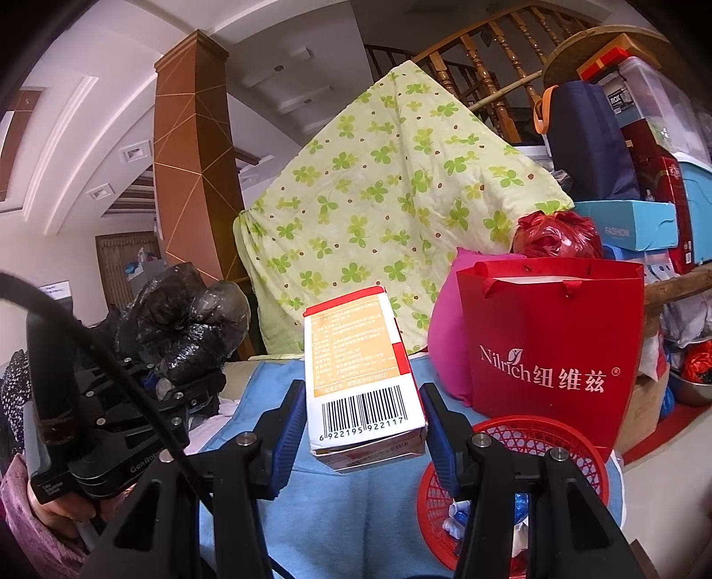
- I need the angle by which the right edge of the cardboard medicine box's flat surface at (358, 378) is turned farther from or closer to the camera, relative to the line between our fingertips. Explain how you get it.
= Normal (right, down, forward): [-0.23, -0.74, -0.64]
Line between the fingertips: [1.00, 0.00, -0.01]
Result: 13 degrees closer
